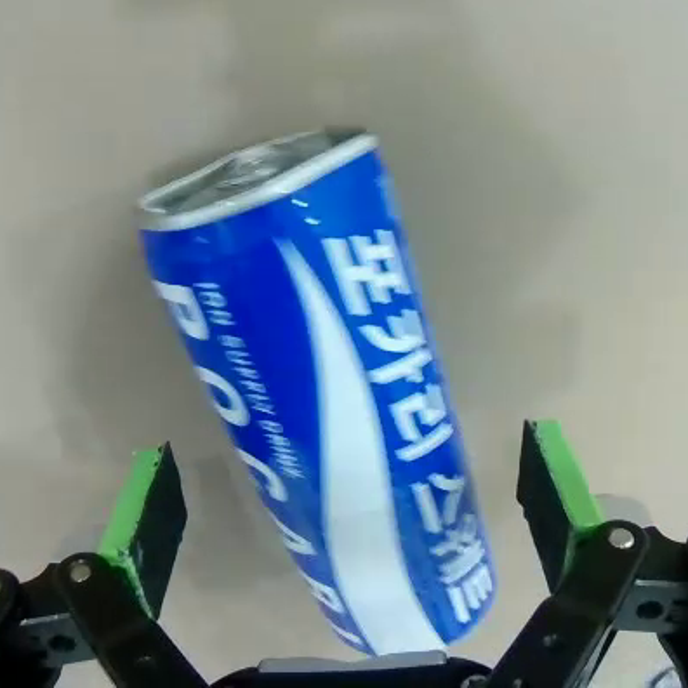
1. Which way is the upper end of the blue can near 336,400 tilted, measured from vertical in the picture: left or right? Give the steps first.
Ends: upper 238,151; lower 438,648
Result: left
